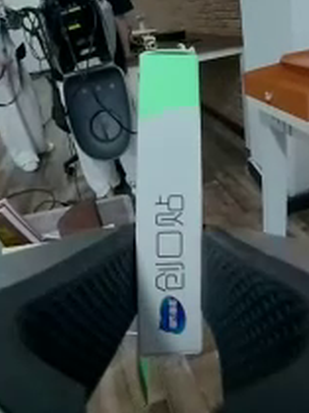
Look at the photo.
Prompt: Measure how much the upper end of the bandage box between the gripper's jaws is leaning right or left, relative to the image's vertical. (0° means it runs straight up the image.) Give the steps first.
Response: Ends: upper [171, 50]; lower [170, 355]
Result: 0 deg.

